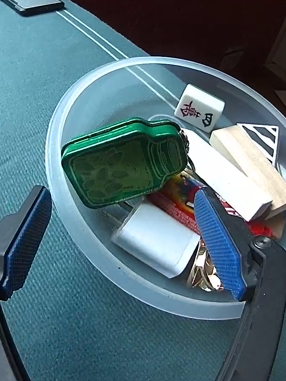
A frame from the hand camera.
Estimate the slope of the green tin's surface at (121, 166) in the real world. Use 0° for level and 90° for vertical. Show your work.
Normal (right, down, forward): (0.12, 0.52, -0.85)
Up: (0.27, -0.49, -0.83)
Result: 61°
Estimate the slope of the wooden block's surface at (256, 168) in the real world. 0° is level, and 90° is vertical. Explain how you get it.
Normal (right, down, forward): (0.06, -0.59, -0.81)
Up: (0.27, -0.49, -0.83)
Result: 13°
